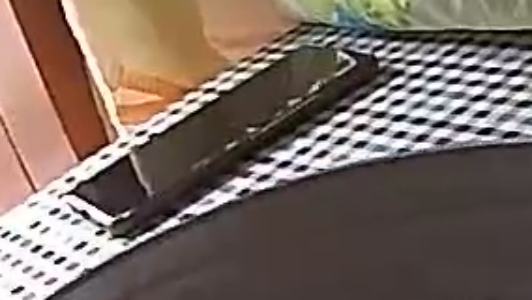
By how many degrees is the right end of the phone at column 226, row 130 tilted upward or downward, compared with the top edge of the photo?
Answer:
upward by 34 degrees
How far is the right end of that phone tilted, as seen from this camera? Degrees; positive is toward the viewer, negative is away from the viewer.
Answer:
-22
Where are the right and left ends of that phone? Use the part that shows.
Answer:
column 367, row 38 and column 88, row 225
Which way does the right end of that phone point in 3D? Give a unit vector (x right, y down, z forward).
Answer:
x=0.76, y=-0.51, z=0.39
